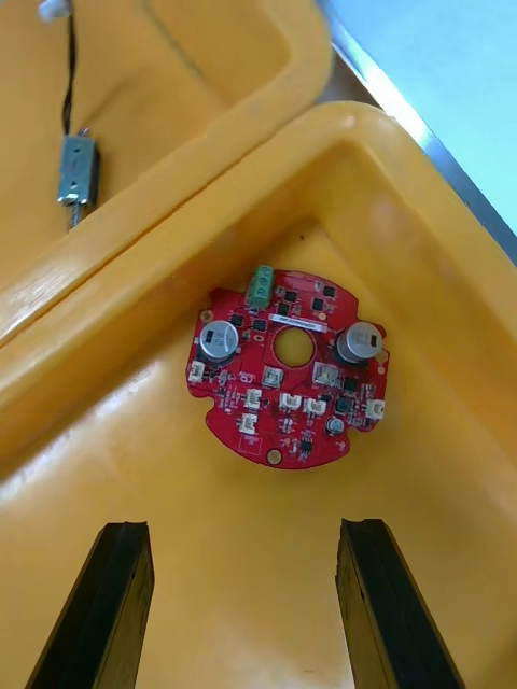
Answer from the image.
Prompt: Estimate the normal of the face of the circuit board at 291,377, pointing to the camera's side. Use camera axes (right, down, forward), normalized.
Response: [0.13, -0.20, -0.97]

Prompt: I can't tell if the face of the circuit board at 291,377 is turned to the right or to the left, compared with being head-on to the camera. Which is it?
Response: Right

